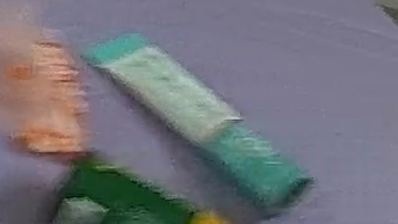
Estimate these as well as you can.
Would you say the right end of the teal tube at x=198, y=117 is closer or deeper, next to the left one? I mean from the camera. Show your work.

Ends: right x=294, y=205; left x=98, y=33
Axis, left to right (right, down, forward): (0.66, 0.55, -0.51)
Result: closer

